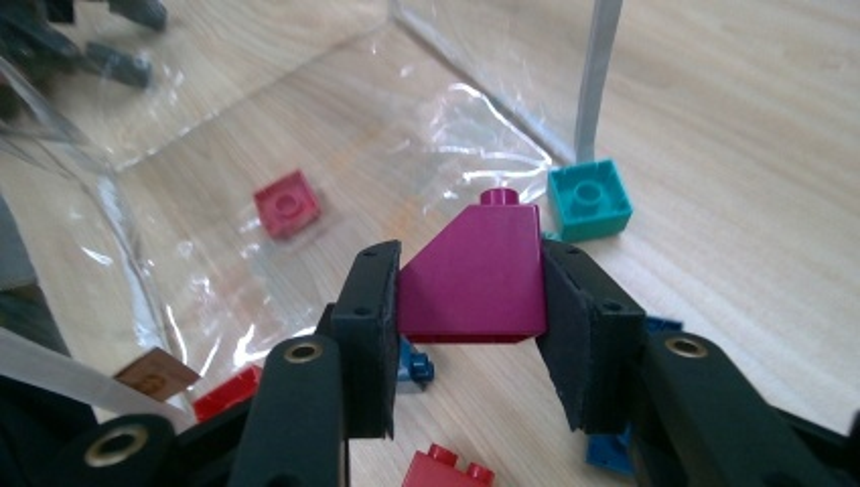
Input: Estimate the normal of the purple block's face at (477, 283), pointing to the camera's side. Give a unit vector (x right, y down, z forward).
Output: (-0.08, -0.30, -0.95)
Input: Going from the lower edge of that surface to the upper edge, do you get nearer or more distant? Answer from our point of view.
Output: more distant
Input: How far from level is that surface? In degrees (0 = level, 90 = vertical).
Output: 11°
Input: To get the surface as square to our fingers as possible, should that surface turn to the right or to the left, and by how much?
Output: turn it to the right by 6°
